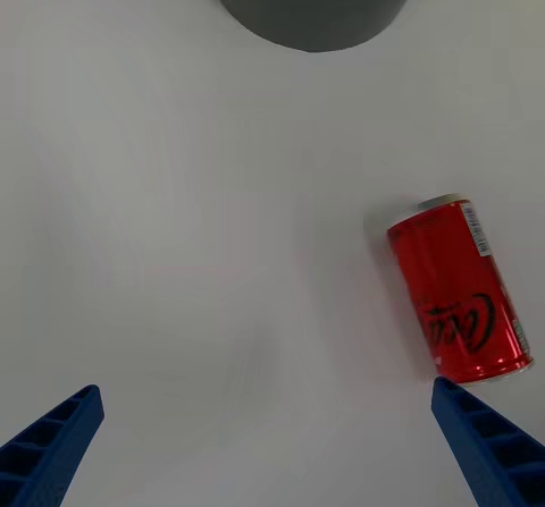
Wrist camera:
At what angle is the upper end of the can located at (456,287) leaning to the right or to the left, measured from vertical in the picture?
left by 20 degrees
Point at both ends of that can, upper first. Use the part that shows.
(425,201) and (489,379)
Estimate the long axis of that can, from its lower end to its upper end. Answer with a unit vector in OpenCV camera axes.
[-0.28, -0.94, 0.20]
